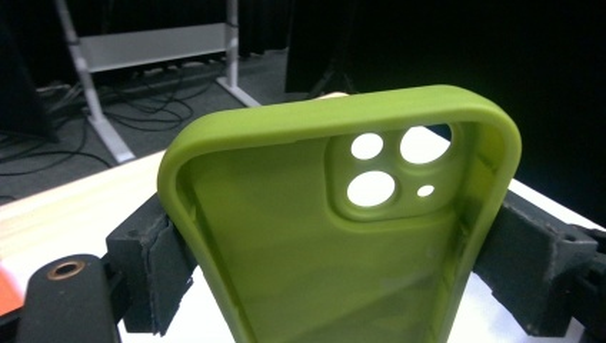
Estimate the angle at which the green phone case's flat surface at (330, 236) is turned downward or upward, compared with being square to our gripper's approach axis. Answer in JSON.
{"direction": "down", "degrees": 12}
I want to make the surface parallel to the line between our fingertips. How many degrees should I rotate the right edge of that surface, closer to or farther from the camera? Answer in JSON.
{"turn": "closer", "degrees": 3}
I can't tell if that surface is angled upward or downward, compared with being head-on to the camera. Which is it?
Down
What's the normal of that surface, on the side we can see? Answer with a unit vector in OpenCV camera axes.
x=0.05, y=0.51, z=-0.86
